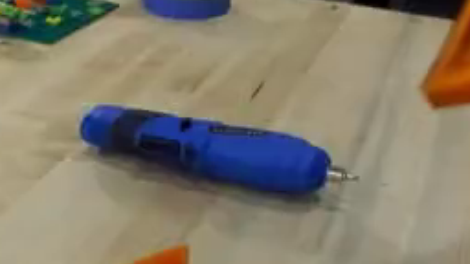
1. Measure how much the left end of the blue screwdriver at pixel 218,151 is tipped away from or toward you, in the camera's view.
18° away
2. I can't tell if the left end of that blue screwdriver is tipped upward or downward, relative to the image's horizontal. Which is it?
Up
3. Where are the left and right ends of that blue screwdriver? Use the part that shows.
81,121 and 356,181
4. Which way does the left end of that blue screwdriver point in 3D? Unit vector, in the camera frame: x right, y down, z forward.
(-0.94, -0.20, 0.28)
